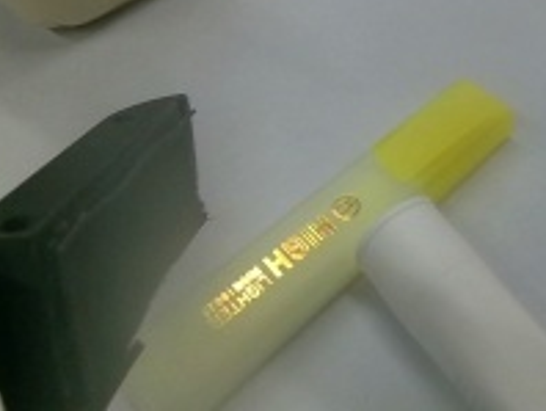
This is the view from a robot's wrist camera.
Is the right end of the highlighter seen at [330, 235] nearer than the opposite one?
No
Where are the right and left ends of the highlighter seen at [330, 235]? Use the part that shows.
[494, 91] and [134, 406]
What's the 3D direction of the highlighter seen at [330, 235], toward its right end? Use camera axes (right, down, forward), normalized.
x=0.77, y=-0.61, z=0.20
